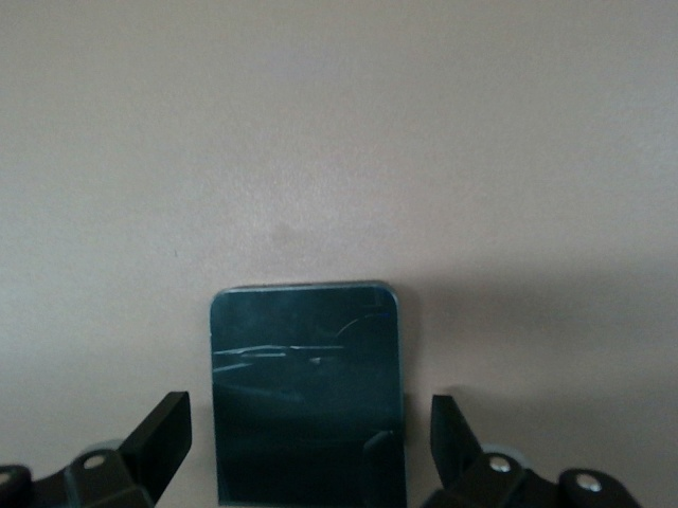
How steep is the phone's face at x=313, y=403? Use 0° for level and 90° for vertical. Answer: 2 degrees
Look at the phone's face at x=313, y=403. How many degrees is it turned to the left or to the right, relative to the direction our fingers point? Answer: to the left by 8 degrees
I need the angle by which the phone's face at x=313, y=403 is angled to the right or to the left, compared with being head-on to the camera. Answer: to the left by 11 degrees
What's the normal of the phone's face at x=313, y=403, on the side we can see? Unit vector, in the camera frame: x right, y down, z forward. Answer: (-0.13, -0.05, -0.99)
